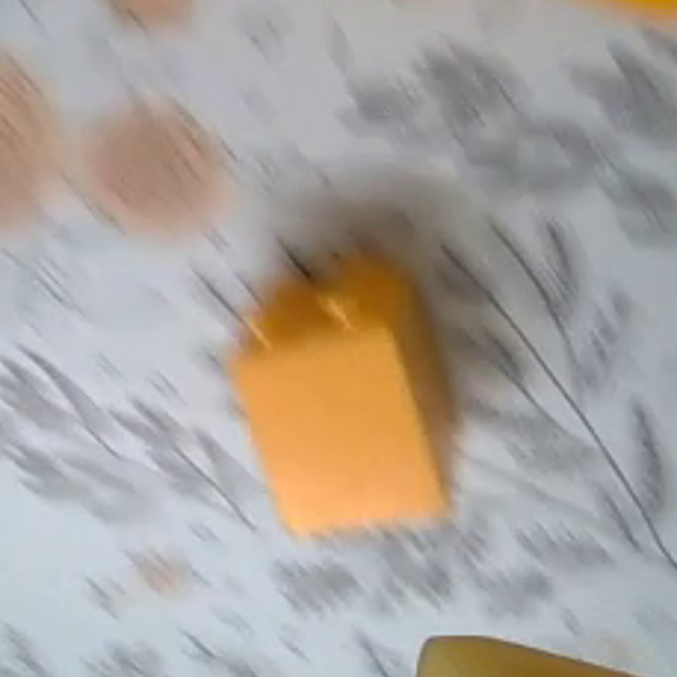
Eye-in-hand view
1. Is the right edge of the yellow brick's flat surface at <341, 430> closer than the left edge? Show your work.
Normal (right, down, forward): x=-0.14, y=0.37, z=-0.92
Result: yes
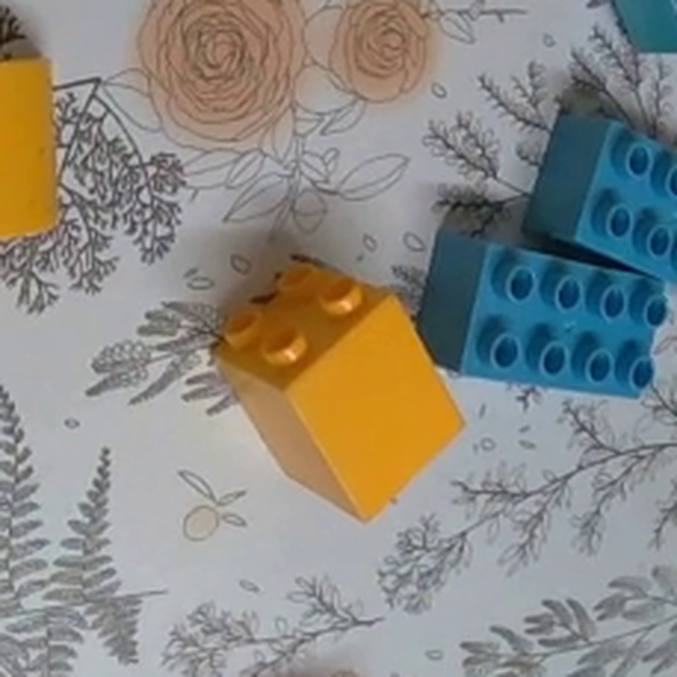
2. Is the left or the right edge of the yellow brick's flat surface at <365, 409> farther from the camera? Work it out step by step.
Normal (right, down, forward): x=0.55, y=0.23, z=-0.80
Result: right
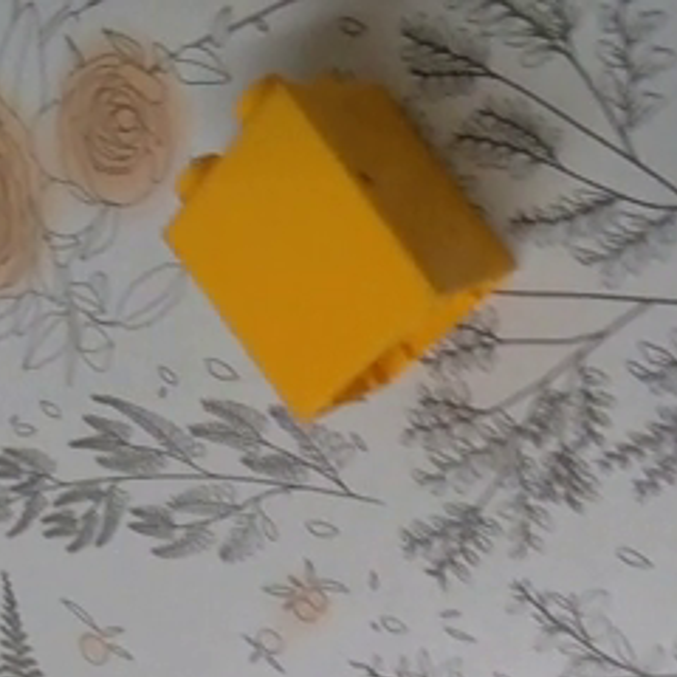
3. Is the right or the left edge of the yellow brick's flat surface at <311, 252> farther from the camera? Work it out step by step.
Normal (right, down, forward): x=-0.47, y=0.16, z=-0.87
Result: left
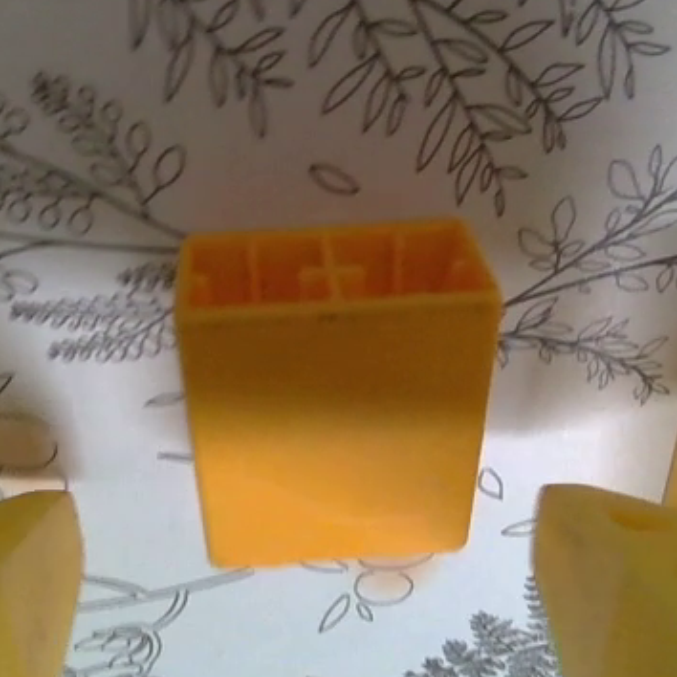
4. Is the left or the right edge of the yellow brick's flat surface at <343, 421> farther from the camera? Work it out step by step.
Normal (right, down, forward): x=0.12, y=0.62, z=-0.78
Result: right
